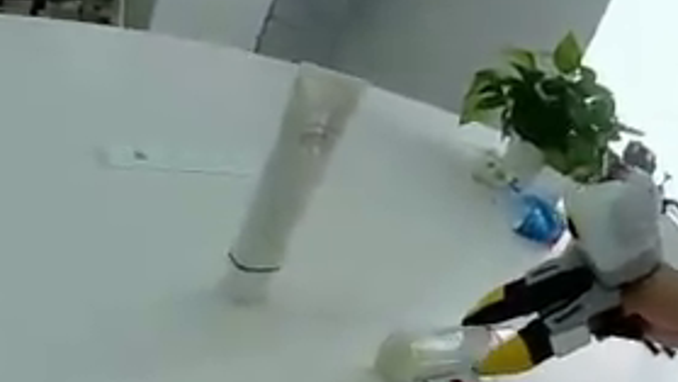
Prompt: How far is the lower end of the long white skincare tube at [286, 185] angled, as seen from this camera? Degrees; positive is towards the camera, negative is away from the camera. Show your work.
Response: Ends: lower [235, 301]; upper [336, 69]
Axis, upper to lower (right, down, forward): [-0.41, 0.83, 0.37]
Result: -26

